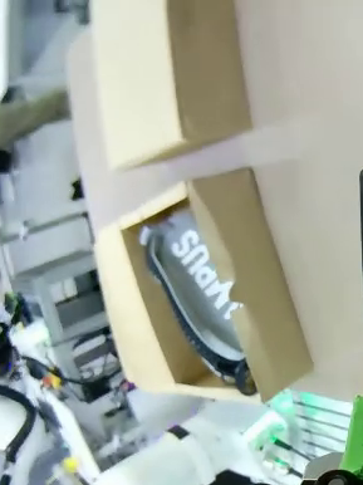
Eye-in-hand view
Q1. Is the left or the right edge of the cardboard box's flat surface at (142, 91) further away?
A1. the left edge

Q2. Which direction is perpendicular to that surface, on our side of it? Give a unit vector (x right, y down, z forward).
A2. [-0.81, 0.27, -0.52]

